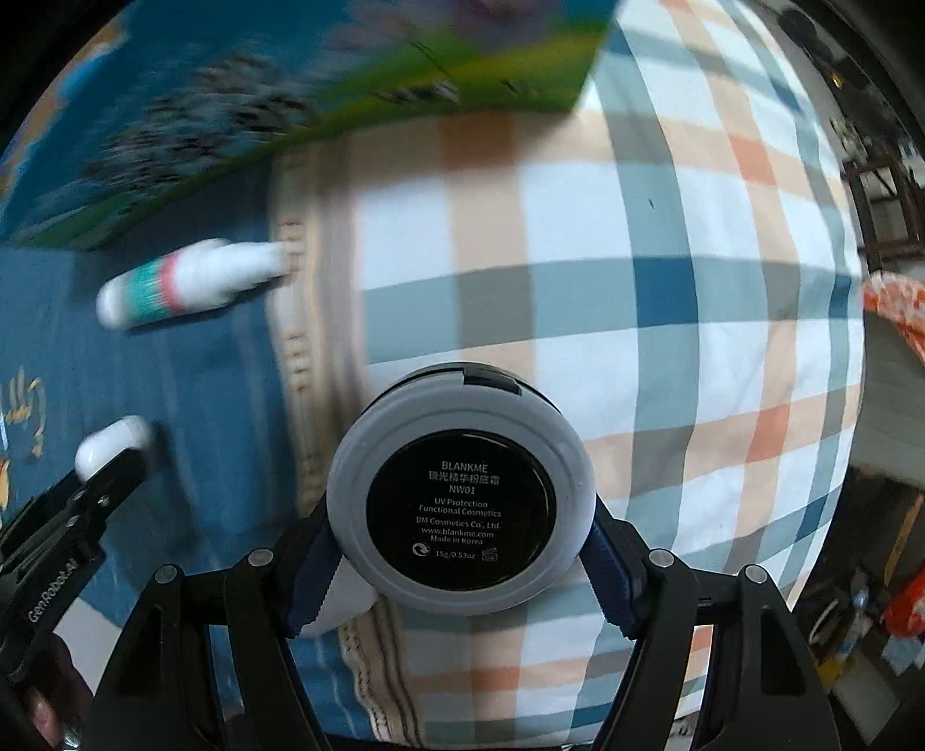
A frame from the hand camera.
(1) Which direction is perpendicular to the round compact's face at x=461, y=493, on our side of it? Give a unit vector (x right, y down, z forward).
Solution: [-0.02, 0.09, -1.00]
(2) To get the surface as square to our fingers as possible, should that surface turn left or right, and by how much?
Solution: turn it 1° right
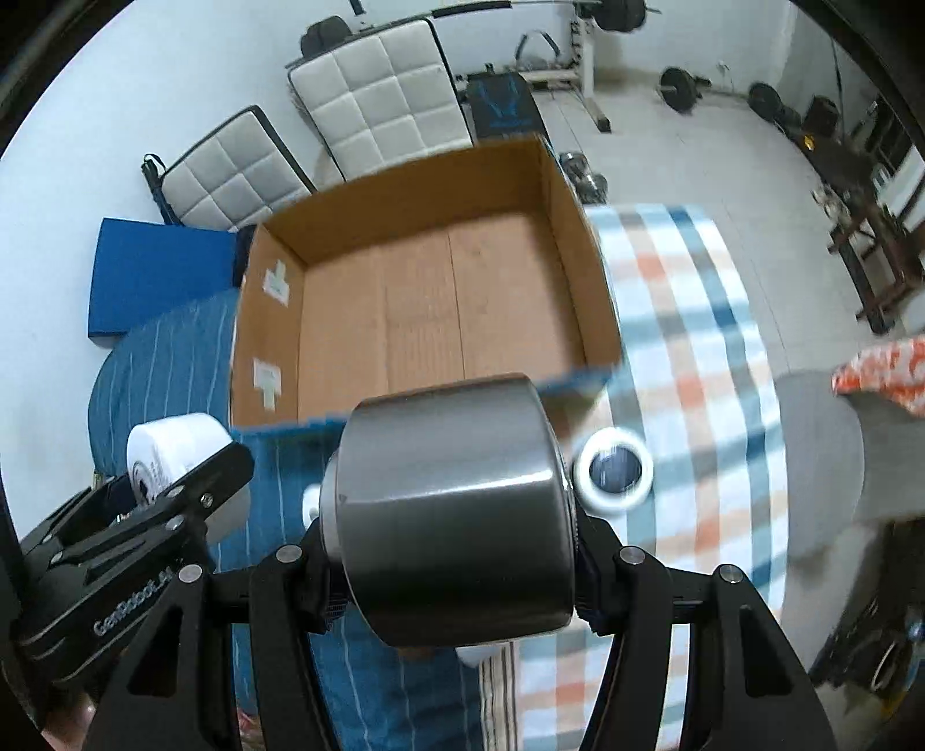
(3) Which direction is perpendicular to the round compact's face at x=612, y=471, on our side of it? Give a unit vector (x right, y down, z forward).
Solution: [-0.19, -0.30, -0.93]
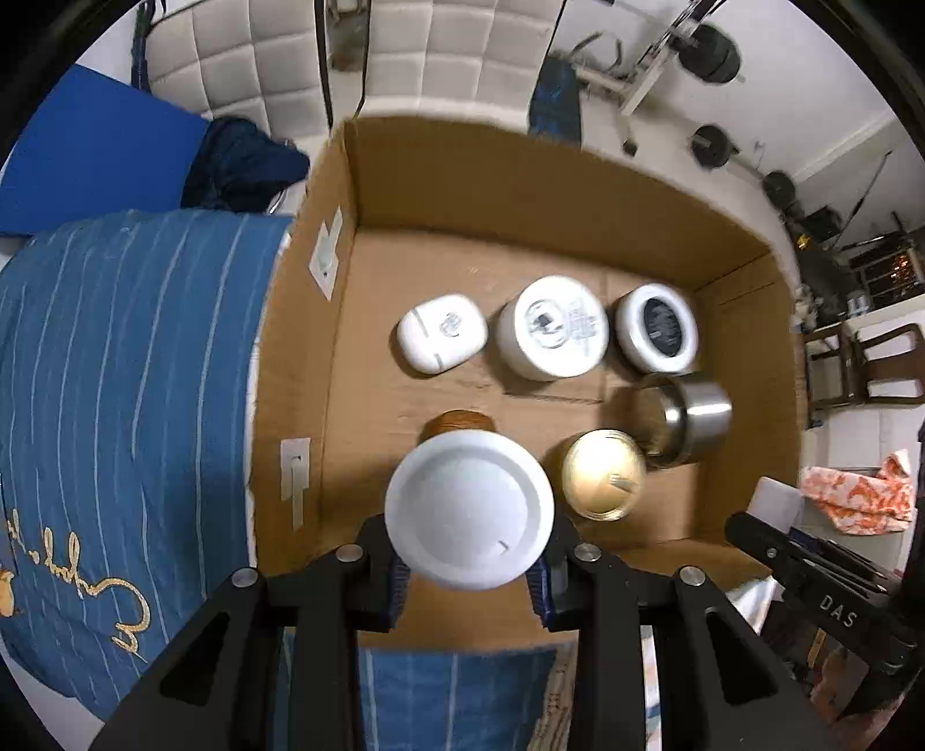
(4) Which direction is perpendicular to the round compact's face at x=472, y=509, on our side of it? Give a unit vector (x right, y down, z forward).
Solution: [0.01, -0.22, -0.97]
